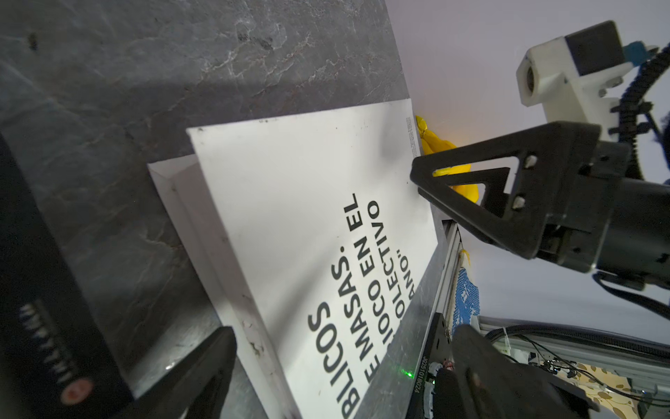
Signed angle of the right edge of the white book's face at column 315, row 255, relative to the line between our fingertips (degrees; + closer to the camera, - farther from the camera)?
-50
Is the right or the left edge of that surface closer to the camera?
the left edge
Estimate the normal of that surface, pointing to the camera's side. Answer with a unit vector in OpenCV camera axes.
[0.77, -0.05, -0.64]
